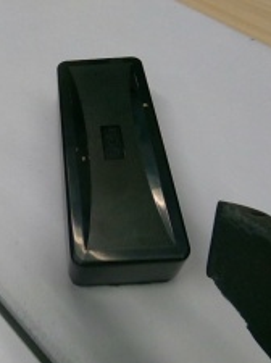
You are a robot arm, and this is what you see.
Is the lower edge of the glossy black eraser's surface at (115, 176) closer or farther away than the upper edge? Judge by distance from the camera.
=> closer
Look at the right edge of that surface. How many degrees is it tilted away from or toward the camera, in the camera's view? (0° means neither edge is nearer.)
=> 7 deg away
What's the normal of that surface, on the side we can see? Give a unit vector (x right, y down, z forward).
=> (0.15, -0.53, -0.83)
